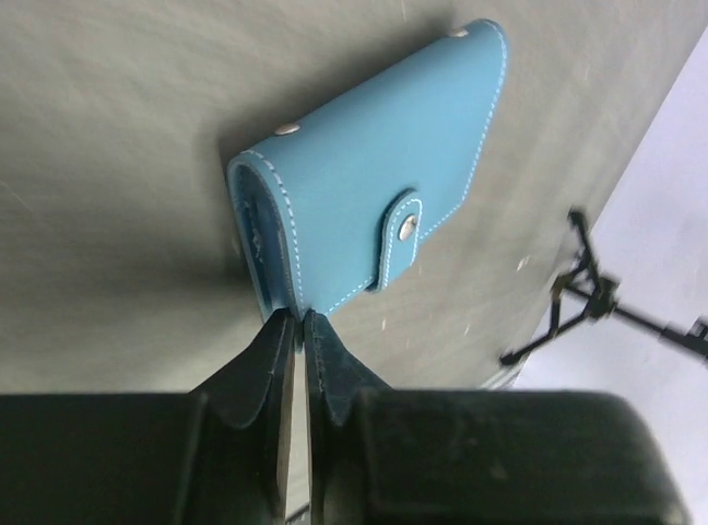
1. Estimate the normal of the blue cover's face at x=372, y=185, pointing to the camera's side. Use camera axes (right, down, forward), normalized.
x=0.75, y=0.48, z=-0.44
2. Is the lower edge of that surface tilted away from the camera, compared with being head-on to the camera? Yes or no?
yes
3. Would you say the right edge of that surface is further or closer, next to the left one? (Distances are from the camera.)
further
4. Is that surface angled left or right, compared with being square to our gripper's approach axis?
right
